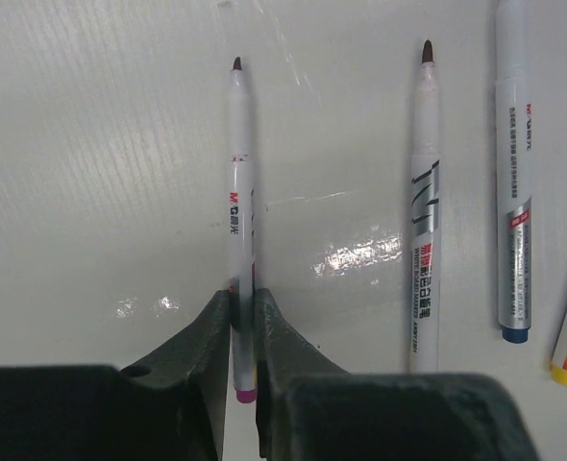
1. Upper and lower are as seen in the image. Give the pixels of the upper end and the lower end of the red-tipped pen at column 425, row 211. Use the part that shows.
column 425, row 41 and column 423, row 373
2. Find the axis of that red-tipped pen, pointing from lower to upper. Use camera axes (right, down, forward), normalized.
x=-0.09, y=-0.97, z=-0.24
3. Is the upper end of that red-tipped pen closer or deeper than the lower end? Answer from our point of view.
Closer.
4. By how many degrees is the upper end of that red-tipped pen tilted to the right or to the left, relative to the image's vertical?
0 deg.
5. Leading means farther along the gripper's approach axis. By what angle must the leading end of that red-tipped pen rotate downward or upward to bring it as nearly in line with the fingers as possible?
Turn it down by 57 deg.
